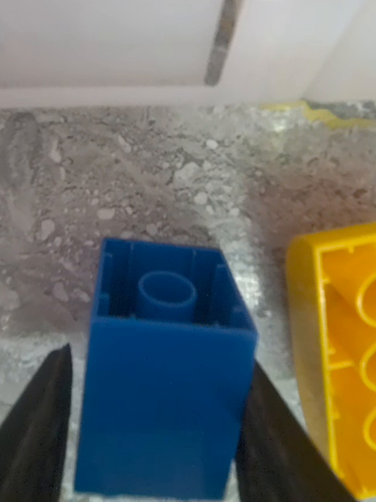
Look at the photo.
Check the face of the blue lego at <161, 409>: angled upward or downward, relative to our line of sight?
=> down
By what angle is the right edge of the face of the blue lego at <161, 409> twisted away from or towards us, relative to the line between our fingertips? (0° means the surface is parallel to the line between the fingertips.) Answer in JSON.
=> {"direction": "away", "degrees": 1}
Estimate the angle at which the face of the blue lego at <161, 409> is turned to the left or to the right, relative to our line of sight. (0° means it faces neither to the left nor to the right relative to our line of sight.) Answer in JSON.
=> {"direction": "right", "degrees": 3}
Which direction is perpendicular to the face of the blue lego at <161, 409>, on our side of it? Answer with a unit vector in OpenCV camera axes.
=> [0.11, 0.42, -0.90]
